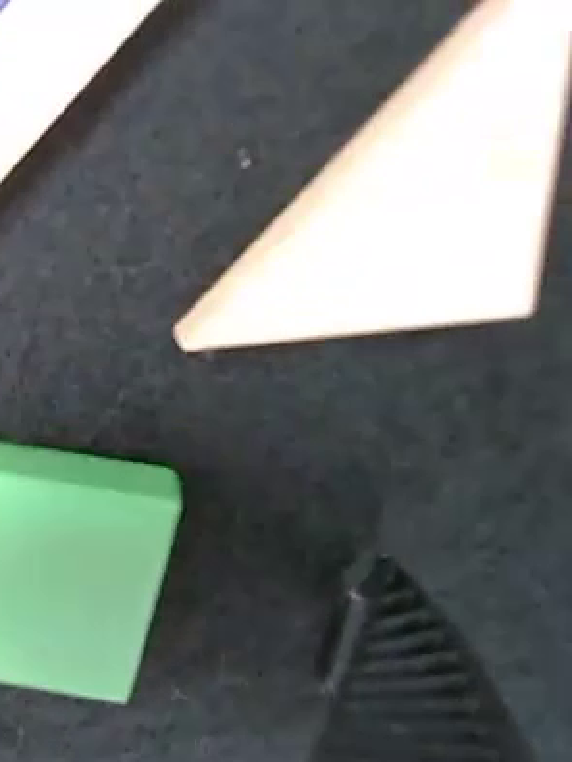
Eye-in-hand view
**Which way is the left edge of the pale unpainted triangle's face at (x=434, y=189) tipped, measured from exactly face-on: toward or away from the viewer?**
toward the viewer

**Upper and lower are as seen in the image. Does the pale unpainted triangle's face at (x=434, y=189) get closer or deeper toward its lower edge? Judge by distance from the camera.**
deeper

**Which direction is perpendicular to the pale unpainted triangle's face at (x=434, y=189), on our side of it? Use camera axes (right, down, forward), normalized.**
(0.20, 0.39, -0.90)

